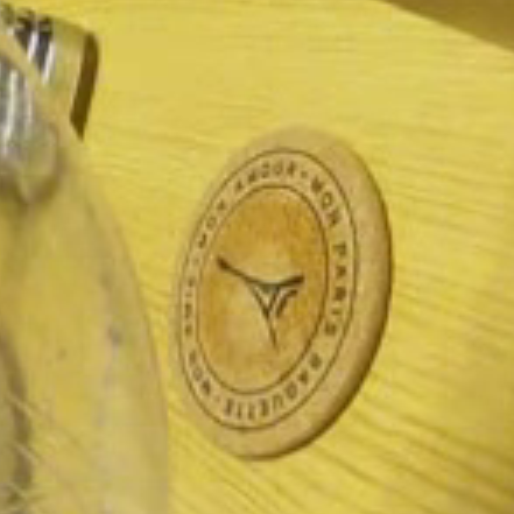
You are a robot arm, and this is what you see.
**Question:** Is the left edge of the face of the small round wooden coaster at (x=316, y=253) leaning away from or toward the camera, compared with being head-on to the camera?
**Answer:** away from the camera

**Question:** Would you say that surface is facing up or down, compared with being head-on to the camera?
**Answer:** up

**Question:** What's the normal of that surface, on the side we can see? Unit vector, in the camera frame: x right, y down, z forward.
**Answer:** (-0.72, -0.23, -0.66)

